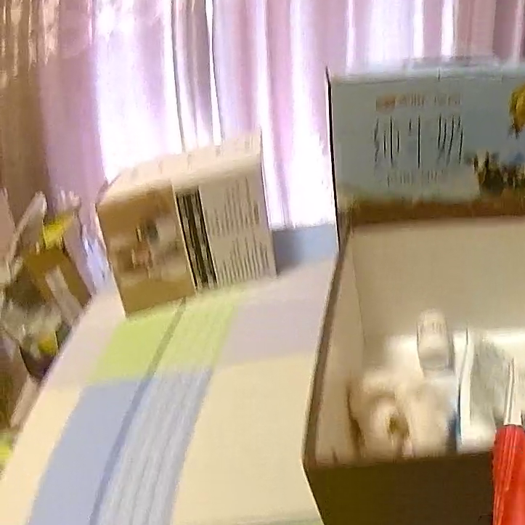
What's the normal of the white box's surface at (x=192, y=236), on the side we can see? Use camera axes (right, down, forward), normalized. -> (0.05, 0.43, -0.90)
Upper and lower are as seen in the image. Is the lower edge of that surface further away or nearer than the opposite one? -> further away
